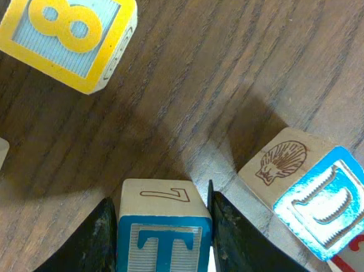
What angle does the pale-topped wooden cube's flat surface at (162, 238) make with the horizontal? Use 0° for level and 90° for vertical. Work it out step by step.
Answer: Normal (right, down, forward): [0.18, 0.22, -0.96]
Up: [0.16, 0.21, -0.97]
Result: 2°
